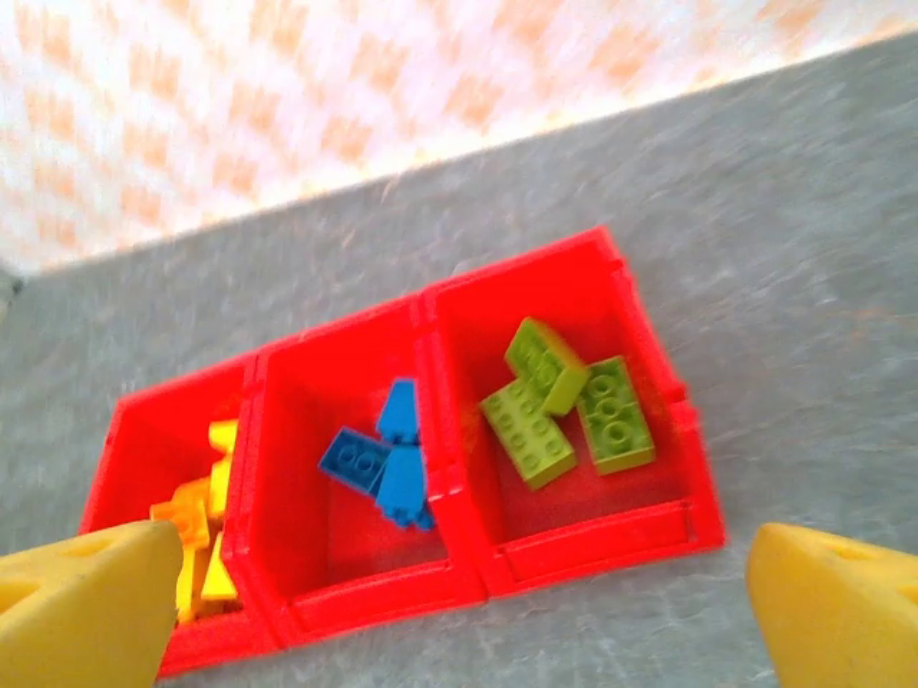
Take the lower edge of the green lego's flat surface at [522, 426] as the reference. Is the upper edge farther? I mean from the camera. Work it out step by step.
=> Normal (right, down, forward): x=-0.35, y=-0.51, z=-0.79
Result: yes
